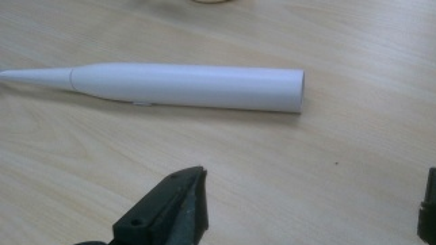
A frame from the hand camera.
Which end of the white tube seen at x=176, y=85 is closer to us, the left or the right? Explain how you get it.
Ends: right x=303, y=91; left x=0, y=76
Axis, left to right (right, down, forward): [0.93, 0.05, -0.36]
Result: The right end.
